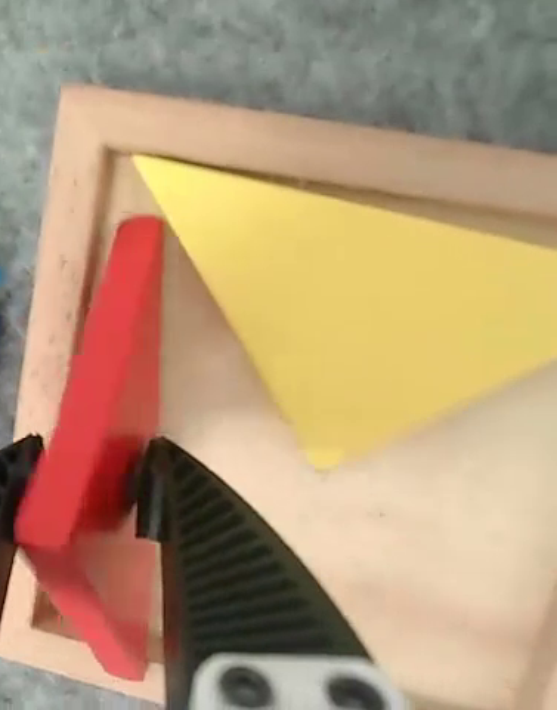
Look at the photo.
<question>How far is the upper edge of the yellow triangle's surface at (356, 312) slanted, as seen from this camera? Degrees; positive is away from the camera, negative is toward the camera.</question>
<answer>-13</answer>
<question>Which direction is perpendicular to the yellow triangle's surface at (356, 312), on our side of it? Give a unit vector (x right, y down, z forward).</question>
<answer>[-0.05, 0.28, -0.96]</answer>
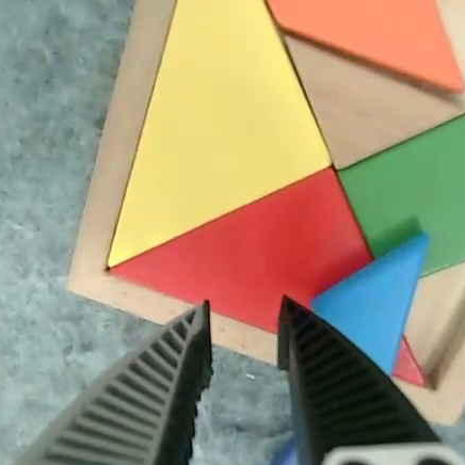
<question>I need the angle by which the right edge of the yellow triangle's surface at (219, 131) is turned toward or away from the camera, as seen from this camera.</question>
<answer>11° toward the camera.</answer>
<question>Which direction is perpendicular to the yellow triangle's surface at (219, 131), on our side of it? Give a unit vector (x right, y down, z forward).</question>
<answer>[-0.16, 0.21, -0.96]</answer>
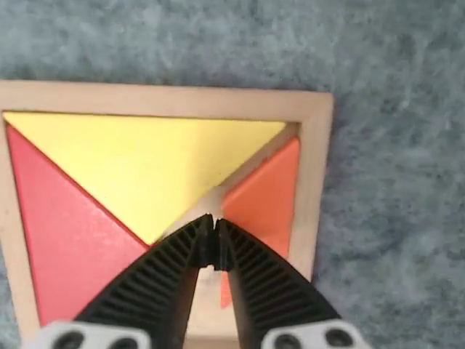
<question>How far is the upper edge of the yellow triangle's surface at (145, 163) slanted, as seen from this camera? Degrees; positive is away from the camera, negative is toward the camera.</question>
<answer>-19</answer>
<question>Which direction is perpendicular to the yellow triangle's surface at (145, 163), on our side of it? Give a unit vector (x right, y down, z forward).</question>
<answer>[-0.02, 0.34, -0.94]</answer>
